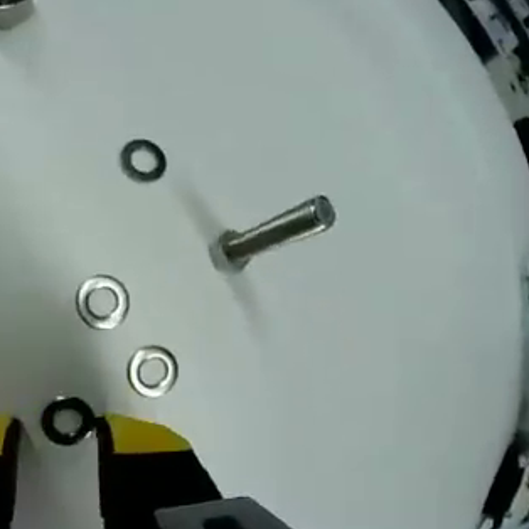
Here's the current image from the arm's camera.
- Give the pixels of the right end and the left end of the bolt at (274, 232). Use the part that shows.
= (333, 206) and (213, 258)
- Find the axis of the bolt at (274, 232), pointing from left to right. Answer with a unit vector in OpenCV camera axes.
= [0.54, -0.15, -0.83]
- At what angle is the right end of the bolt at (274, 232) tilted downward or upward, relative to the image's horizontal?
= 24 deg upward
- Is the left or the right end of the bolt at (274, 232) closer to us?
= The right end
